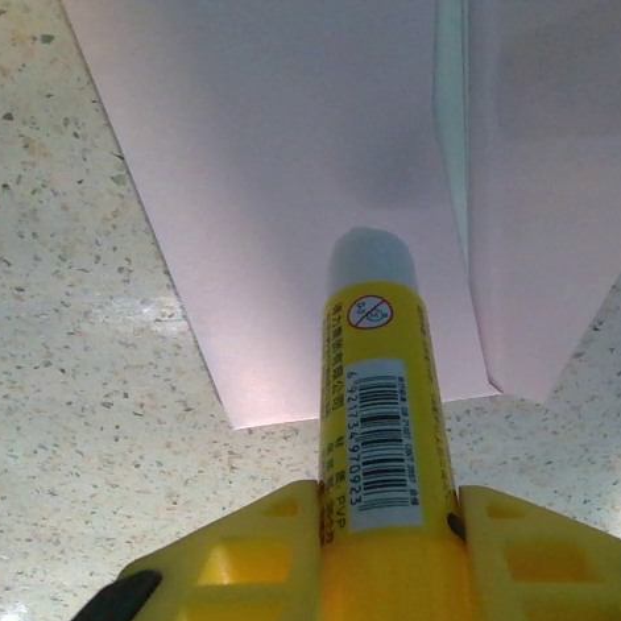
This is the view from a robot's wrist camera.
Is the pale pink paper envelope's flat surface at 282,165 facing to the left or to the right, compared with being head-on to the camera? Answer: left
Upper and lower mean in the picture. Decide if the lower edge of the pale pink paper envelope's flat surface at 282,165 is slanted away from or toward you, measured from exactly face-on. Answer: away
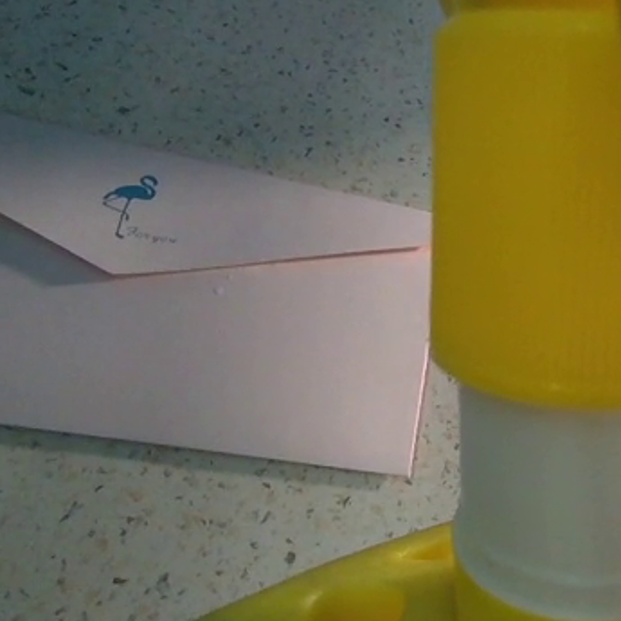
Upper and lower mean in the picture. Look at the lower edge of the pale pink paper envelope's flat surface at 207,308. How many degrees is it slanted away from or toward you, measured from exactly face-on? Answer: 21° toward
